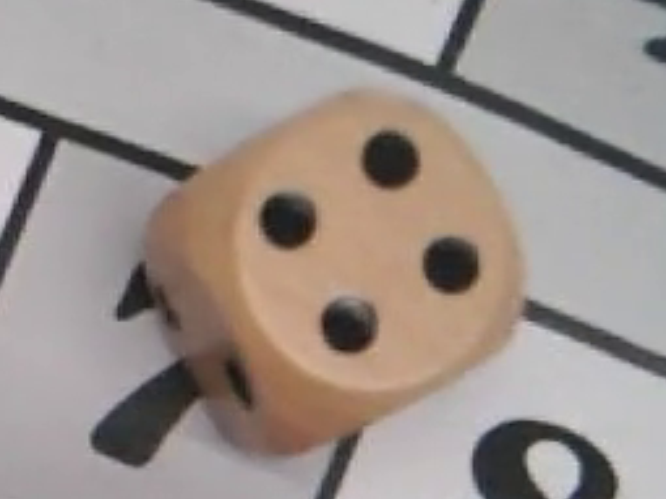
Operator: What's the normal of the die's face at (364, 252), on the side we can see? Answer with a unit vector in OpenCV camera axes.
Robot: [0.26, -0.20, -0.94]
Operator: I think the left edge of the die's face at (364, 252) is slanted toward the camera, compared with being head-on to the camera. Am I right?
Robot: Yes
